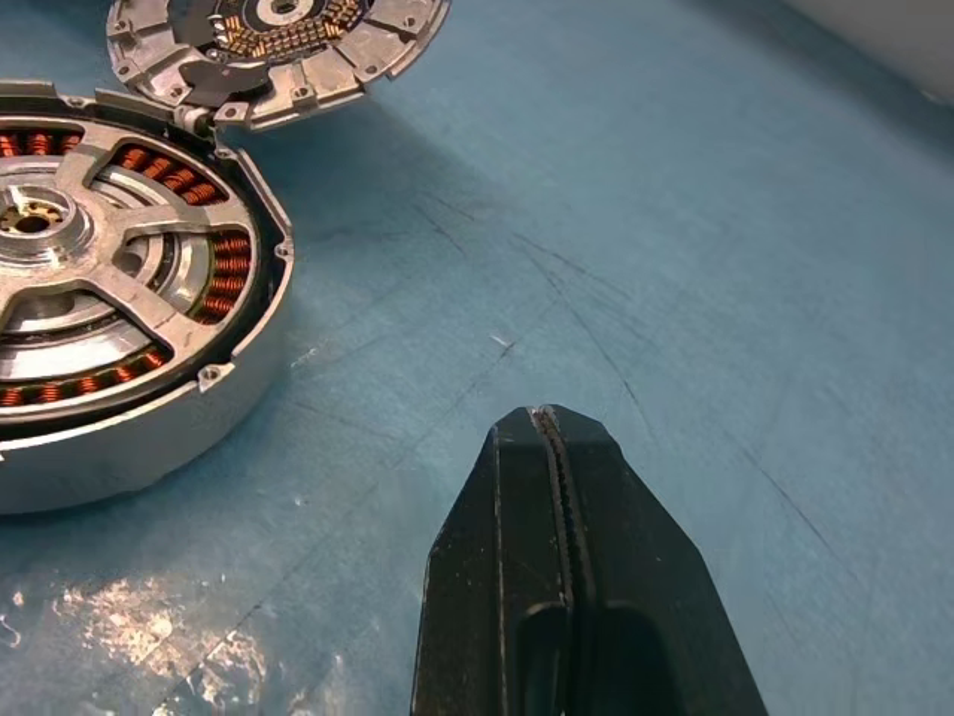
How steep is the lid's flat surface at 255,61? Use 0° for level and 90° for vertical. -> 19 deg
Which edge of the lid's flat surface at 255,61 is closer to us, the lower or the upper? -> Lower
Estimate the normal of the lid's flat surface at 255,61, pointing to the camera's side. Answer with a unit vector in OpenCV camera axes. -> [0.00, -0.48, -0.88]
